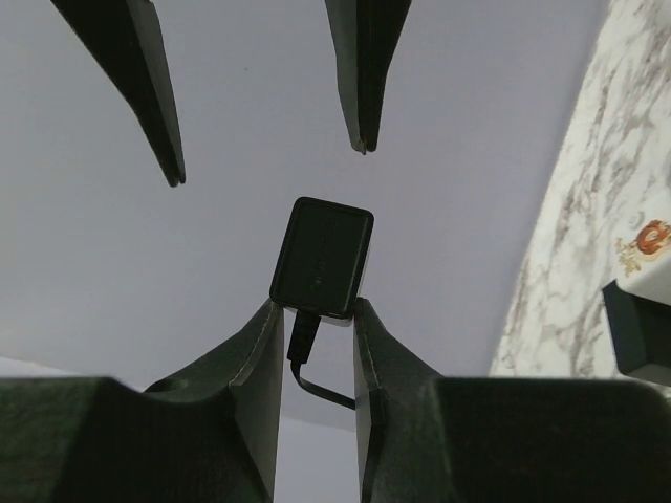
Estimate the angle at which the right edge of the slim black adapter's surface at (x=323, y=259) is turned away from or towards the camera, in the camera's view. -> 2 degrees towards
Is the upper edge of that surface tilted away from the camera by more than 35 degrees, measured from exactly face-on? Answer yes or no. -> no
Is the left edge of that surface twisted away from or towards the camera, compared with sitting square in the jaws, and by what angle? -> 0 degrees
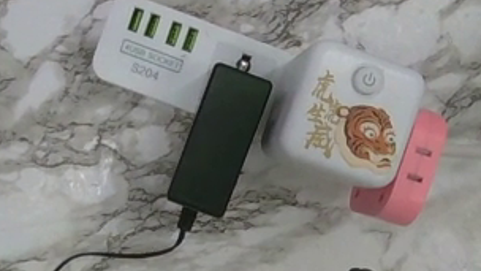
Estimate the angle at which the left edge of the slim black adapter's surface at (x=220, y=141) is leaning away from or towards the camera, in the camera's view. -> 0 degrees
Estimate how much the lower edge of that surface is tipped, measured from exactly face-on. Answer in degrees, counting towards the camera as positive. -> -1
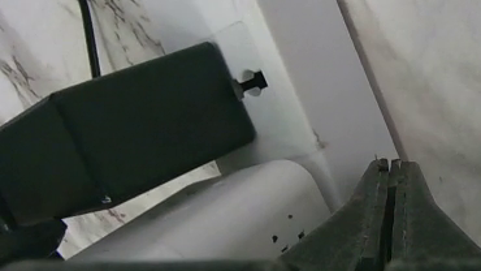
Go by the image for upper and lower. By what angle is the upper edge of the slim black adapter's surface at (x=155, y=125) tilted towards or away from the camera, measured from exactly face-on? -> 11 degrees away
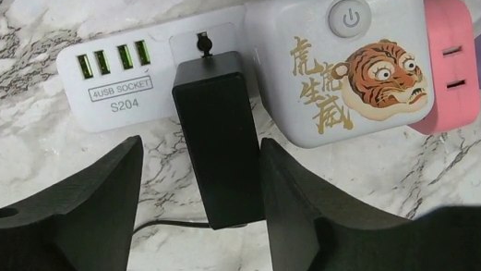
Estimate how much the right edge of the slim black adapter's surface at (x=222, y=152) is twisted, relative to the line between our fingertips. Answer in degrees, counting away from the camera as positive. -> -3
